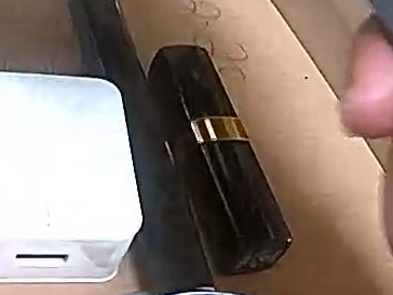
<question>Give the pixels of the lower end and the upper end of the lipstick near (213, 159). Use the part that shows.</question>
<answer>(262, 272) and (162, 48)</answer>
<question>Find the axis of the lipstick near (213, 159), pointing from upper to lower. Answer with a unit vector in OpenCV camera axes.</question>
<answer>[0.35, 0.80, -0.49]</answer>
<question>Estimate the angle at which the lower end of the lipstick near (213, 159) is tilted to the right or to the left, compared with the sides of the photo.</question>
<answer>24 deg to the right</answer>
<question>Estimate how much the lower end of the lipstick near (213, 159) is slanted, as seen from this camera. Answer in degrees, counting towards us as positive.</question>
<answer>29</answer>
